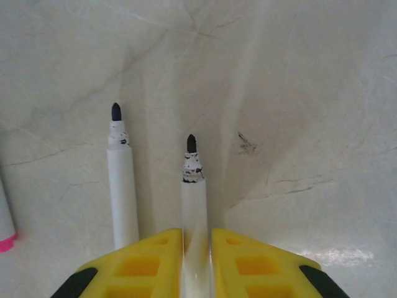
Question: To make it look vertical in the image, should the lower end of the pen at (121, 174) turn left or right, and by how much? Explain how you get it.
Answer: Ends: lower (128, 247); upper (115, 102)
Result: turn it left by 5 degrees

